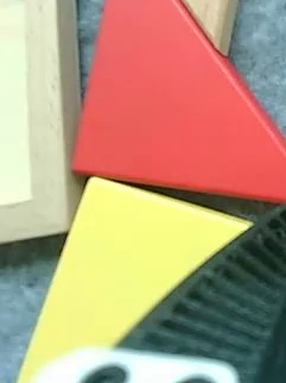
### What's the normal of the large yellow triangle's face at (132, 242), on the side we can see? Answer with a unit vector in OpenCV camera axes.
[-0.47, -0.10, -0.88]

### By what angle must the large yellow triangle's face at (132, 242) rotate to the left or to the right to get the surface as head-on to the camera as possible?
turn it 29° to the right

